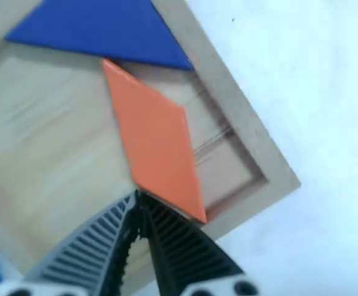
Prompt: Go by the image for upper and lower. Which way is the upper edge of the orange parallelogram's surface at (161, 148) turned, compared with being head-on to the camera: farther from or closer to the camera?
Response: Closer

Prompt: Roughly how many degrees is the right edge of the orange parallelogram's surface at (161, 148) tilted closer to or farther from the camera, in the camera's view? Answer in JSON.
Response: {"direction": "farther", "degrees": 1}

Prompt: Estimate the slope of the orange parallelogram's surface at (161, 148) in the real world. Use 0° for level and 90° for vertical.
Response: 3 deg

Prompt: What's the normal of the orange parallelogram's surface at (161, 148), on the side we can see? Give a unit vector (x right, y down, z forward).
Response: [0.07, 0.32, -0.95]

